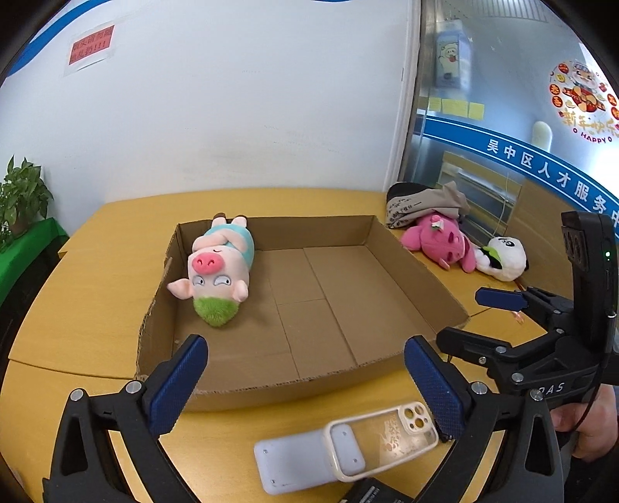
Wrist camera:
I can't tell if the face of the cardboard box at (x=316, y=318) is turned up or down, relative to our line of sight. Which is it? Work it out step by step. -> Normal (right, down, forward): [0.13, -0.84, -0.52]
Result: up
